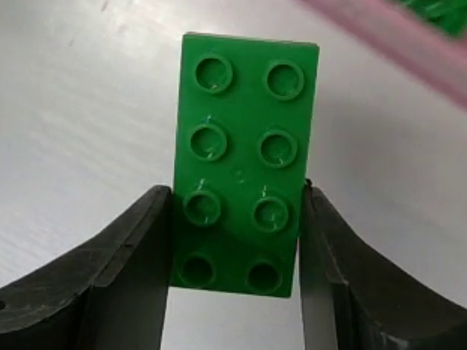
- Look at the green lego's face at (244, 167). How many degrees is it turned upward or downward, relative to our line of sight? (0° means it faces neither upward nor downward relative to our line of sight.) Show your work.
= Normal (right, down, forward): [-0.09, 0.17, -0.98]
Result: 9 degrees down
